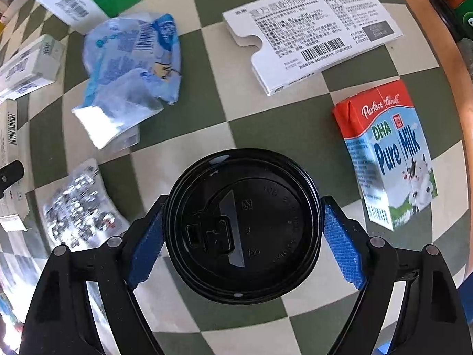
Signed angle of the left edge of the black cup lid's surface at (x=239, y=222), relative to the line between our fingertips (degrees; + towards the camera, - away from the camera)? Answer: 2
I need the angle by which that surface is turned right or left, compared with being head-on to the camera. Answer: Right by 1 deg.
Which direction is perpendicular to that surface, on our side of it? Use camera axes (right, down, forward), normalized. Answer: [0.00, 0.01, -1.00]
